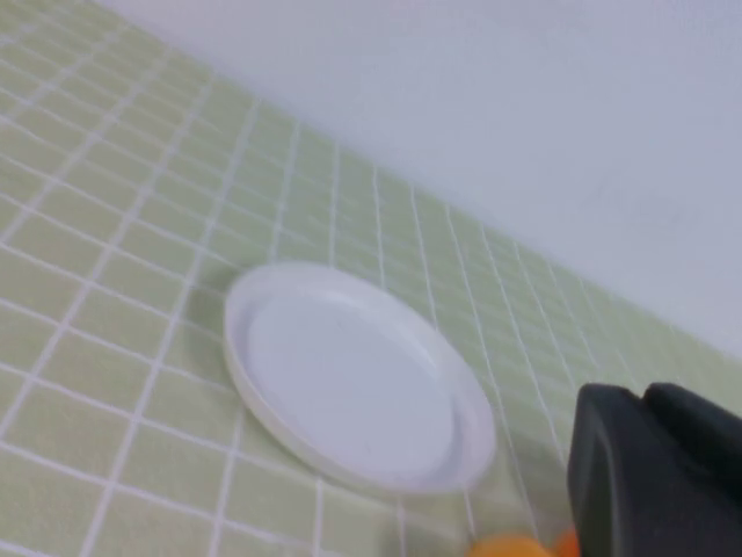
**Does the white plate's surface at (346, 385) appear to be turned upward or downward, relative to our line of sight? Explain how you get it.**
Normal (right, down, forward): (0.51, -0.72, -0.46)
Result: up

